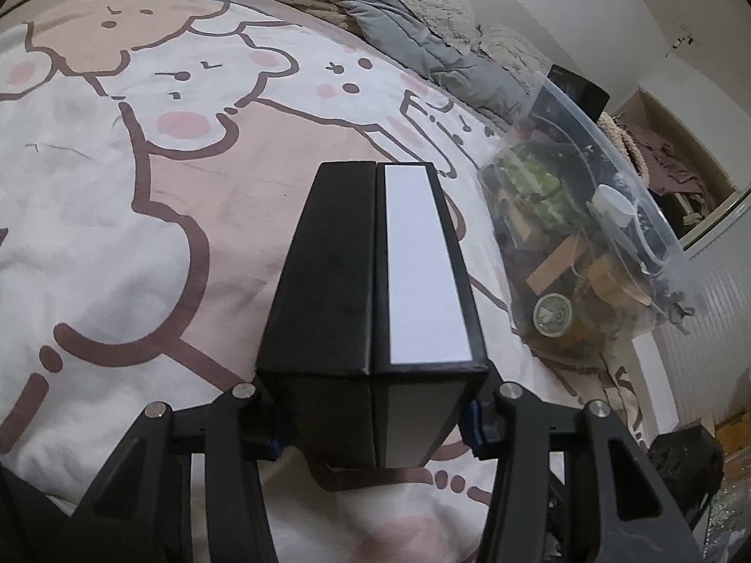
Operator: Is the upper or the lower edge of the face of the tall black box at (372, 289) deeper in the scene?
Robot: the upper edge
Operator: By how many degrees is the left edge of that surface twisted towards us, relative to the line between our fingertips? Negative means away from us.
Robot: -3
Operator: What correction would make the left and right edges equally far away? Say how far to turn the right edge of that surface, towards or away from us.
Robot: turn it 3 degrees away from us
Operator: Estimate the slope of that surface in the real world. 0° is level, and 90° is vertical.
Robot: 33 degrees
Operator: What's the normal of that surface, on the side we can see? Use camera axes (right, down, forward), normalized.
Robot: [-0.04, -0.66, -0.75]
